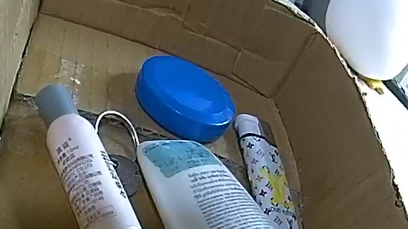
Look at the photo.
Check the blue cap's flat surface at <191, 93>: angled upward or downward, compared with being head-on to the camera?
Upward.

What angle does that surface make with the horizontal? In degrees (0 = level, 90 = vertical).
2 deg.

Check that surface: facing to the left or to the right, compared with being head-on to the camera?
To the right.

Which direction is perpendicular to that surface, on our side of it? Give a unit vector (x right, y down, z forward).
[0.48, -0.67, -0.56]

